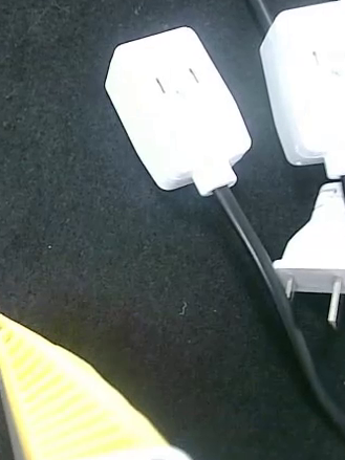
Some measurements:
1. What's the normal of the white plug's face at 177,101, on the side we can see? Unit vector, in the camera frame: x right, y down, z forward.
[0.34, -0.21, -0.92]
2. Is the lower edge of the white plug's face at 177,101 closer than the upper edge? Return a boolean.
True
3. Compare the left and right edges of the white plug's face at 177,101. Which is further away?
Right.
